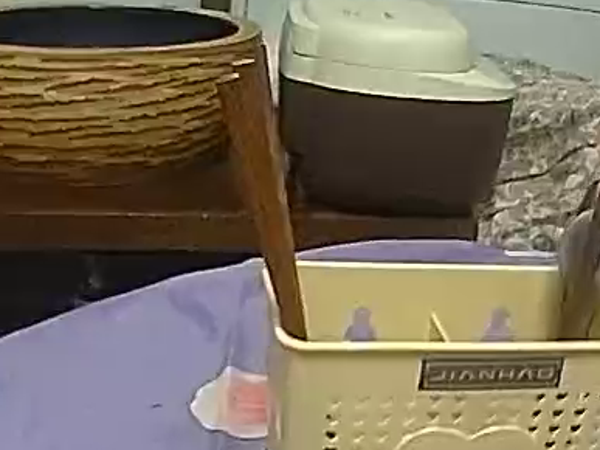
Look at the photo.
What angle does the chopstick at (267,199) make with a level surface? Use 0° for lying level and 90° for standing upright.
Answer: 74°.
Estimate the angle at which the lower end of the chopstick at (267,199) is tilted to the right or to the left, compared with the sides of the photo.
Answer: 12° to the right.
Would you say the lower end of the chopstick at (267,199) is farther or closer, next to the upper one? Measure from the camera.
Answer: Farther.
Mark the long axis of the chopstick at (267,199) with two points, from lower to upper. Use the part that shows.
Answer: (297,341) and (238,57)
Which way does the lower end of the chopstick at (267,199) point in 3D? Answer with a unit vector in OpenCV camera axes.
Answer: [0.17, 0.87, 0.47]
